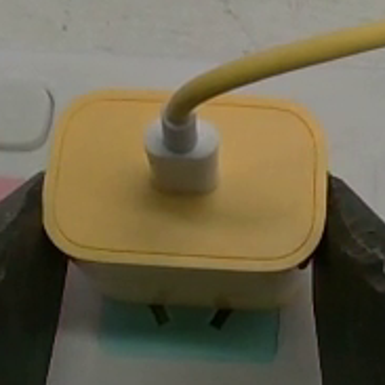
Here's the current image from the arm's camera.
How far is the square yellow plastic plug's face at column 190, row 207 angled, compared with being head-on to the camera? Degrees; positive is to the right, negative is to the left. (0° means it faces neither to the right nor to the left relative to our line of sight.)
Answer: -1
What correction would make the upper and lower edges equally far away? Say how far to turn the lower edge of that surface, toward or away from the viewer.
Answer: turn it 19° away from the viewer
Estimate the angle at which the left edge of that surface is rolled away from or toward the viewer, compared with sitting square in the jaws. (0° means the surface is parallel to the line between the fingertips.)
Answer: 1° toward the viewer
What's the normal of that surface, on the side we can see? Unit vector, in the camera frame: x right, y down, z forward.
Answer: [-0.02, -0.34, -0.94]
